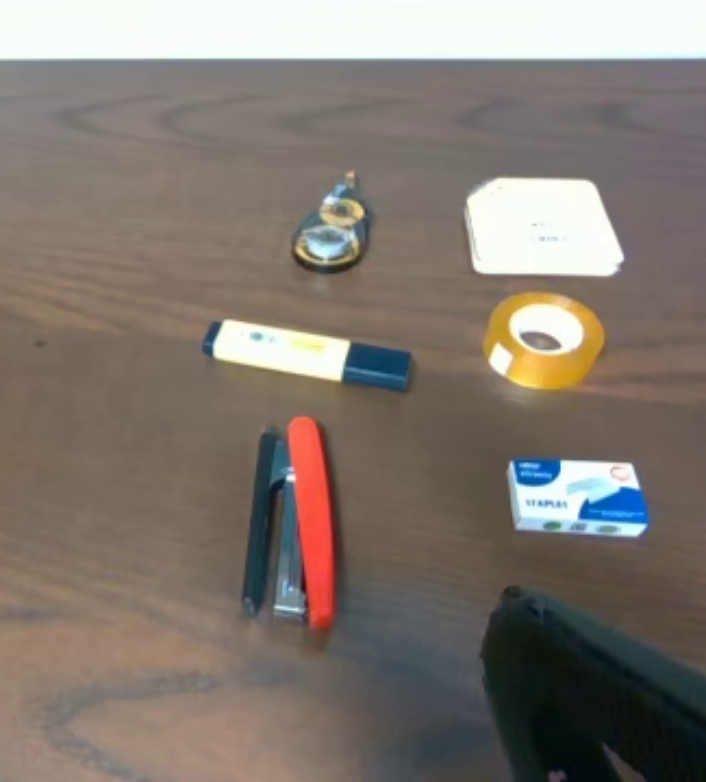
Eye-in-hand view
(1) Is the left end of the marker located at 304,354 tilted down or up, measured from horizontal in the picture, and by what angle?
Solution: up by 10 deg
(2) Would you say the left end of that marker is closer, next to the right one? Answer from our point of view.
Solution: no
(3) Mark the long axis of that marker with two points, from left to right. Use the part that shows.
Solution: 204,337 and 410,373
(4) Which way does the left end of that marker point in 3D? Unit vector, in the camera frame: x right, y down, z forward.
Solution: [-0.98, -0.19, 0.10]
